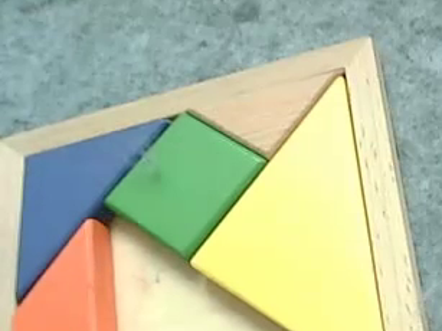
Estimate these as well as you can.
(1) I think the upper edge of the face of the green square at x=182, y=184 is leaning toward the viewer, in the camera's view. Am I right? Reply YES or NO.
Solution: NO
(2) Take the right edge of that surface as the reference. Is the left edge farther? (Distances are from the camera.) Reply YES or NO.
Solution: YES
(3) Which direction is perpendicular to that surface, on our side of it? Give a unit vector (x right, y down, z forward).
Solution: x=-0.47, y=-0.51, z=-0.72
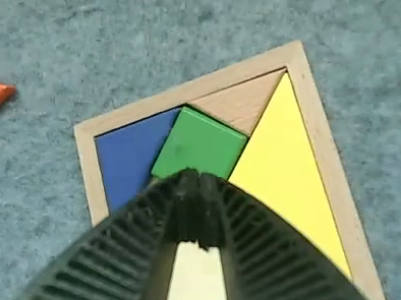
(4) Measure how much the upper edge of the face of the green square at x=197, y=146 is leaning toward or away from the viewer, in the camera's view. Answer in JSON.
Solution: {"direction": "away", "degrees": 2}
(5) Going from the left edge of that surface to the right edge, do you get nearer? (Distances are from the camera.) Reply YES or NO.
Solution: YES
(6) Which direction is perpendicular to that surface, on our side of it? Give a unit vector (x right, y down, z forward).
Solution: x=-0.39, y=-0.03, z=-0.92
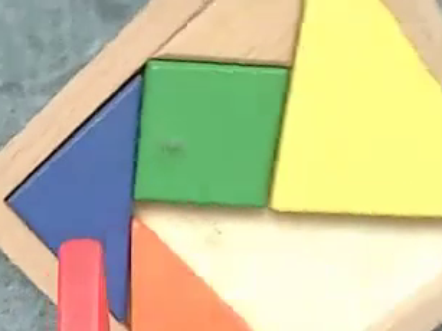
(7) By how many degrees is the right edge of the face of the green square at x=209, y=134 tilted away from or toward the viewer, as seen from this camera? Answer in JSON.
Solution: {"direction": "away", "degrees": 7}
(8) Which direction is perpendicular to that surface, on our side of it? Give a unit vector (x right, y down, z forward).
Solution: x=0.13, y=0.15, z=-0.98
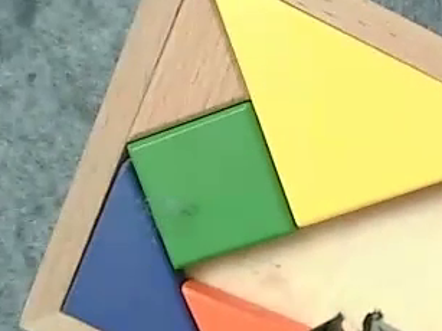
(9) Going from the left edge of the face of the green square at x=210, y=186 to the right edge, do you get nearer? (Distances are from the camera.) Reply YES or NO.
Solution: YES
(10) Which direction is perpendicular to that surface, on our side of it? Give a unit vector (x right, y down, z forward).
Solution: x=-0.33, y=0.11, z=-0.94
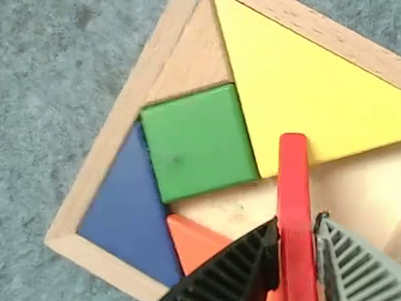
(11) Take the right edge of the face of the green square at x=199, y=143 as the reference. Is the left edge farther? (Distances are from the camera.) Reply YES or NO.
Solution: YES
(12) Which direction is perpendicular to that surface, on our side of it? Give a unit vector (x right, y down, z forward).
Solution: x=-0.35, y=0.03, z=-0.94
